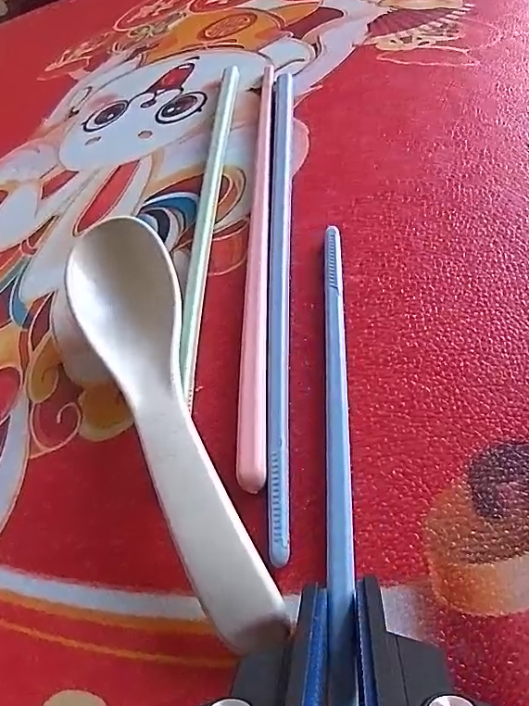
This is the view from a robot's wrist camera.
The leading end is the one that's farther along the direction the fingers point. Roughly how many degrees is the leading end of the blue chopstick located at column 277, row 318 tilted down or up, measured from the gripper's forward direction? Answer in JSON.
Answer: {"direction": "up", "degrees": 52}
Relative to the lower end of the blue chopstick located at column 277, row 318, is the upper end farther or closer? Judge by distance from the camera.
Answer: farther
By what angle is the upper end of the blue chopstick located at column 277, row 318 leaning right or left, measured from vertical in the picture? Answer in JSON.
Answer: {"direction": "right", "degrees": 1}
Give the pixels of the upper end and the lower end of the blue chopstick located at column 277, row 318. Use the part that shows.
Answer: column 284, row 72 and column 279, row 566
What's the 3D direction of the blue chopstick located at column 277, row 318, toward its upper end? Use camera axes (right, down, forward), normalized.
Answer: [0.01, -0.82, 0.58]
